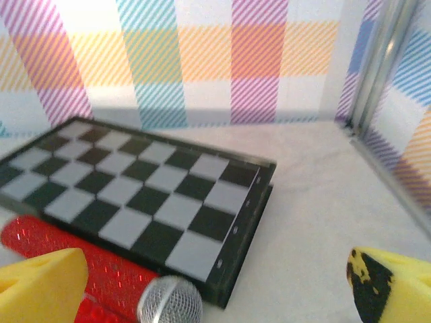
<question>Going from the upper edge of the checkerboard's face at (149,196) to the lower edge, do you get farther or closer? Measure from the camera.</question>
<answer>Closer.</answer>
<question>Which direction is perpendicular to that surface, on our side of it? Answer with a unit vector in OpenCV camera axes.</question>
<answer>(-0.02, -0.78, -0.62)</answer>
